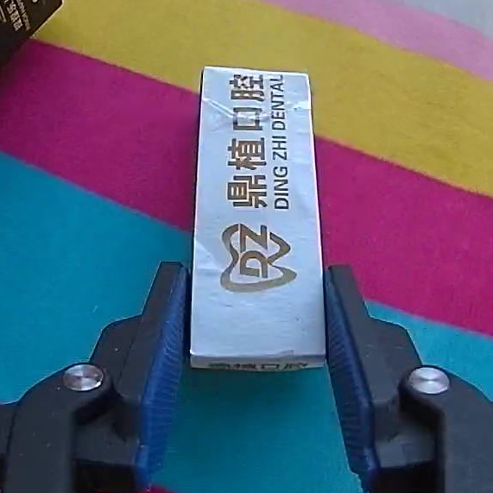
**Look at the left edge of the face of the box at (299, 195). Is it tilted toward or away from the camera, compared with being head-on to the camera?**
toward the camera

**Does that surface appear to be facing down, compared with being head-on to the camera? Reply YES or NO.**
NO

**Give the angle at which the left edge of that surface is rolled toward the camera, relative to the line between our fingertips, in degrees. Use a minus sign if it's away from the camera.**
5

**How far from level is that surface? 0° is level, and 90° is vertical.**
7 degrees

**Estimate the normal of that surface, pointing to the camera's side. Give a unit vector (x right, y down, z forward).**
(0.08, -0.42, -0.90)

